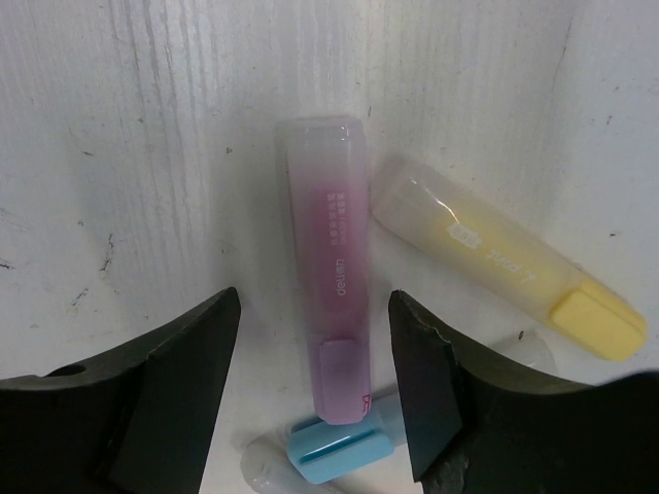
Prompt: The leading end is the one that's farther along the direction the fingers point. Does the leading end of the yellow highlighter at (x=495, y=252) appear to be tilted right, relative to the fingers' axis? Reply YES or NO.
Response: NO

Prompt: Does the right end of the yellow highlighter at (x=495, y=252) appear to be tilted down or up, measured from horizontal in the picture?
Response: down

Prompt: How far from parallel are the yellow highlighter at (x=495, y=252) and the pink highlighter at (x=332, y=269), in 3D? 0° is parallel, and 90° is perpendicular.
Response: 54 deg

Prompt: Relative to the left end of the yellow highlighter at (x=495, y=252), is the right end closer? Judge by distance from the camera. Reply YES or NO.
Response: NO

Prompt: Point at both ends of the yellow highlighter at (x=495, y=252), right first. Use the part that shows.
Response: (x=640, y=347) and (x=377, y=175)

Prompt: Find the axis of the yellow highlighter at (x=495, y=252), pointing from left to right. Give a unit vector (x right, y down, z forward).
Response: [0.85, 0.50, 0.19]

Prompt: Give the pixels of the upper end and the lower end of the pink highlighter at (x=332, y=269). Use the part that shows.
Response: (x=322, y=118) and (x=343, y=423)

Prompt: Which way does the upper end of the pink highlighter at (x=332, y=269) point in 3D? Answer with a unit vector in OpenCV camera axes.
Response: [-0.06, -0.93, -0.37]

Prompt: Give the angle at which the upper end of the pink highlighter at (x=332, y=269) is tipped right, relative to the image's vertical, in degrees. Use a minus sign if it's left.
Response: -4

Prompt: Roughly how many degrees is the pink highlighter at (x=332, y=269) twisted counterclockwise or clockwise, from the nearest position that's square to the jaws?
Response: 5 deg counterclockwise

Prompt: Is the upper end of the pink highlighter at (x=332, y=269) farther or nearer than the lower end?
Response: nearer

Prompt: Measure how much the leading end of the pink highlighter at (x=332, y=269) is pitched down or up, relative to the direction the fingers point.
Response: 62 deg up

